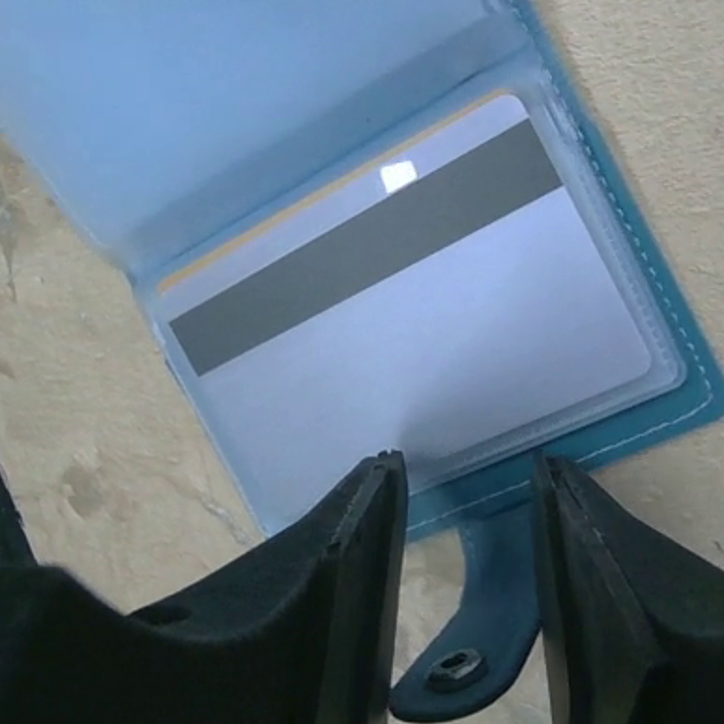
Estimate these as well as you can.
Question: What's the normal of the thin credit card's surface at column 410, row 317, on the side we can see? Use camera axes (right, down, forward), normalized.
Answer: [-0.38, 0.31, -0.87]

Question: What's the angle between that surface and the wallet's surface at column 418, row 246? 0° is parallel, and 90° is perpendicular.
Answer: 1 degree.

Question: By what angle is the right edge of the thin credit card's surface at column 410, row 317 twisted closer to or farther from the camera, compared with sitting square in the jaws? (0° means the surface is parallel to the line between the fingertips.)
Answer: Closer by 15 degrees.

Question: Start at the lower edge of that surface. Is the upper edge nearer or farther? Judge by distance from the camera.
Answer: Nearer.

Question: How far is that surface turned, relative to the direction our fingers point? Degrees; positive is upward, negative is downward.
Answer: 28

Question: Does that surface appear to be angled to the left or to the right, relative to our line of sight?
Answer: Left.

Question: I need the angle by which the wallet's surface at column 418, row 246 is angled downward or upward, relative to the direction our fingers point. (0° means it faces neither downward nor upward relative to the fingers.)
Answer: Up by 27 degrees.

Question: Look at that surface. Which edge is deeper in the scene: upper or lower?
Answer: Lower.

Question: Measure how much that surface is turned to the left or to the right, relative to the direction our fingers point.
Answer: Left by 17 degrees.

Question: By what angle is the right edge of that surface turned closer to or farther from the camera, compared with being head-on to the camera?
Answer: Closer by 19 degrees.

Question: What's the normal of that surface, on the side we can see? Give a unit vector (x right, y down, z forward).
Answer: [-0.38, 0.33, -0.87]

